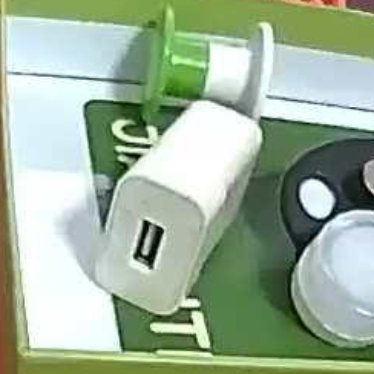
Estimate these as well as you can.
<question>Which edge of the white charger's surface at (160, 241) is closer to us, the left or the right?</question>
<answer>Right</answer>
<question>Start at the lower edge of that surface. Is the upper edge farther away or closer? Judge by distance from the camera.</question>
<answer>Closer</answer>
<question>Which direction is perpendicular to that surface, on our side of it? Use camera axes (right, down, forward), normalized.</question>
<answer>[-0.33, 0.49, -0.81]</answer>
